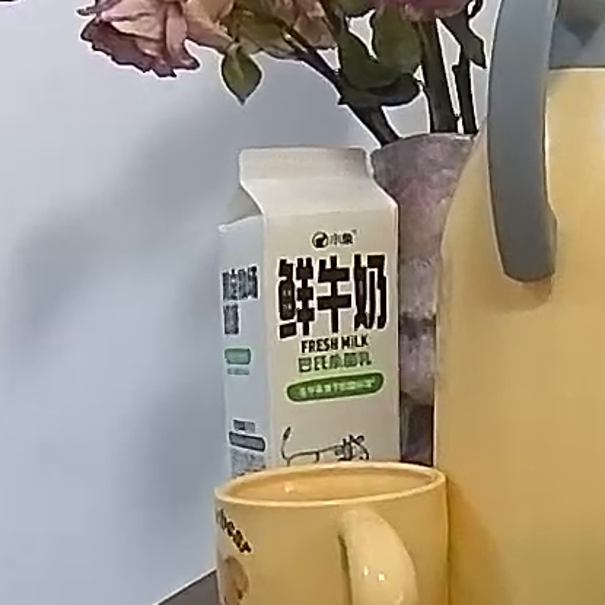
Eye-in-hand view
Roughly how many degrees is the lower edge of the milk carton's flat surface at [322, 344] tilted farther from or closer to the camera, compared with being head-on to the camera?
0 degrees
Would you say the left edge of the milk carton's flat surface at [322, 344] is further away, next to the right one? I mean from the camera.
no
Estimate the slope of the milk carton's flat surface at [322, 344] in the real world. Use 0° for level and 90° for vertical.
89 degrees
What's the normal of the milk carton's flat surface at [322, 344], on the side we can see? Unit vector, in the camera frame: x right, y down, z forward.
x=0.35, y=-0.04, z=-0.94
